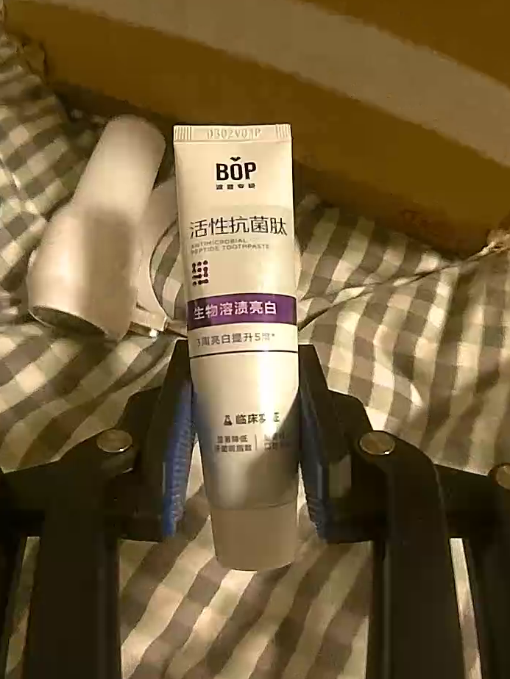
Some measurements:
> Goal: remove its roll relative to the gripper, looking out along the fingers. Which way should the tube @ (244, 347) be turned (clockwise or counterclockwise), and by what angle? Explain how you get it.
Ends: upper (227, 122); lower (262, 569)
Axis, lower to upper (right, down, forward): [-0.07, -0.98, -0.16]
Fingers: [-0.02, -0.46, 0.89]
Result: turn it clockwise by 5°
